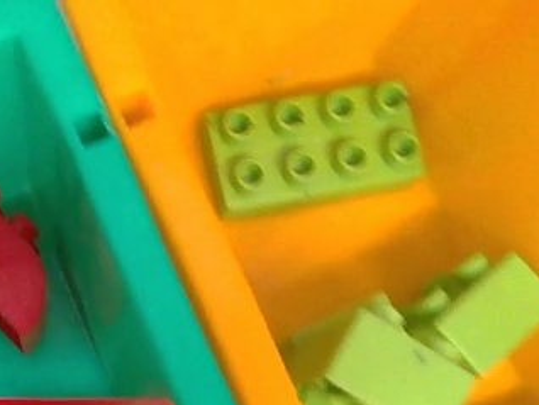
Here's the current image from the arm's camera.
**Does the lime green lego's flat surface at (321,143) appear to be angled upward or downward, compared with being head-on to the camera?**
Upward.

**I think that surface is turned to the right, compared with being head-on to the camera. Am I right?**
Yes.

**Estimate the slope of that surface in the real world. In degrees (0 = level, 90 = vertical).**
3 degrees.

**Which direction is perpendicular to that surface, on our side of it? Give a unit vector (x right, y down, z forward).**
[0.30, -0.30, -0.91]

